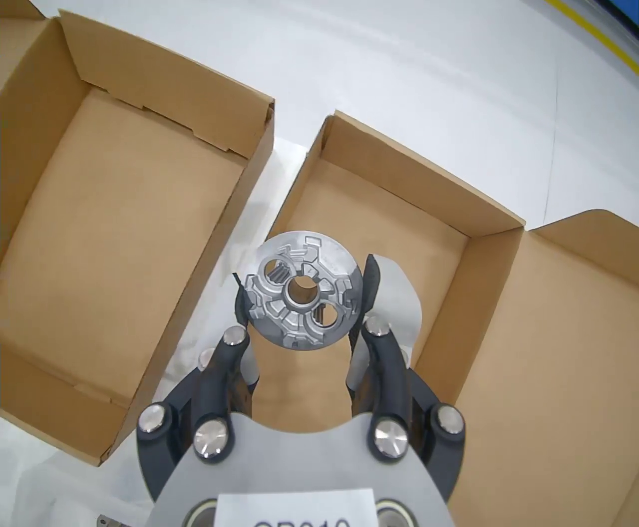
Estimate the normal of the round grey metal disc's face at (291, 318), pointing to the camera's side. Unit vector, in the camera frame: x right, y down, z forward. x=0.00, y=0.09, z=-1.00
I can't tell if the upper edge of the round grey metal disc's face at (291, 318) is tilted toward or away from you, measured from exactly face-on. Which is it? Toward
